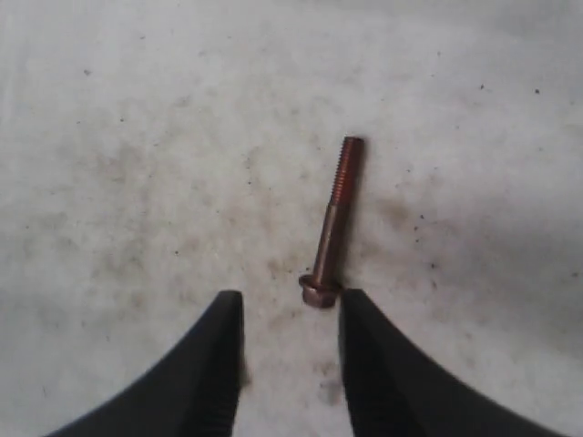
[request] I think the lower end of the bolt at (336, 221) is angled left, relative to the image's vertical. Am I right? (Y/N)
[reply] Y
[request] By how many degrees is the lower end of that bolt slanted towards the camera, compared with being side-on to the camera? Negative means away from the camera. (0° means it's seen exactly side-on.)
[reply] -8
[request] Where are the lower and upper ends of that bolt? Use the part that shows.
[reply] (315, 307) and (356, 137)
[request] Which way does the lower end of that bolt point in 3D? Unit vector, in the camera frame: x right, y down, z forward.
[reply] [-0.22, 0.96, 0.14]
